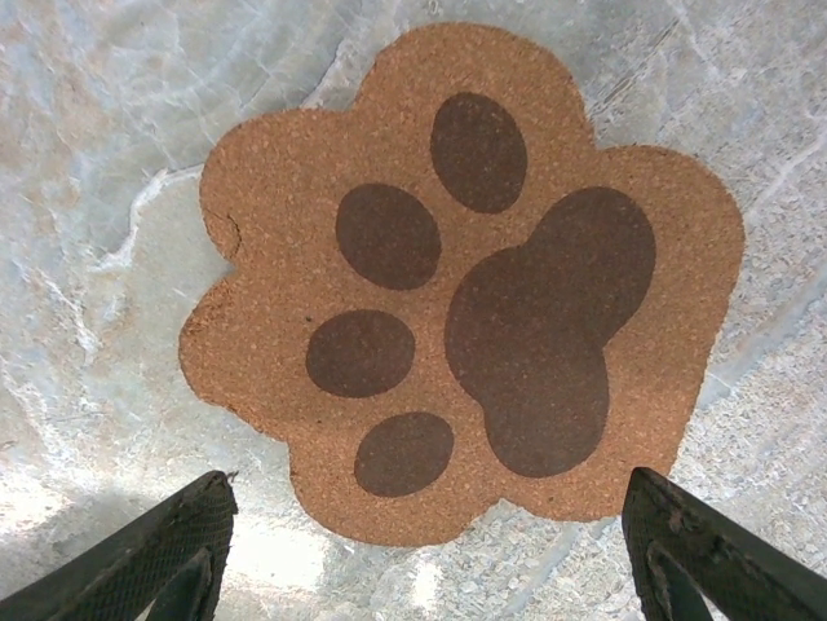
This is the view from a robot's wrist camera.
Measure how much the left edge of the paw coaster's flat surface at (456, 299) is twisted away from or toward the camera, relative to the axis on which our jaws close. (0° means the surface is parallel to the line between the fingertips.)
5 degrees toward the camera

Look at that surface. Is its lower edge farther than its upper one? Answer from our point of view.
yes

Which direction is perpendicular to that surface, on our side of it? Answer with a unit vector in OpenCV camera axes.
x=0.06, y=0.21, z=-0.98

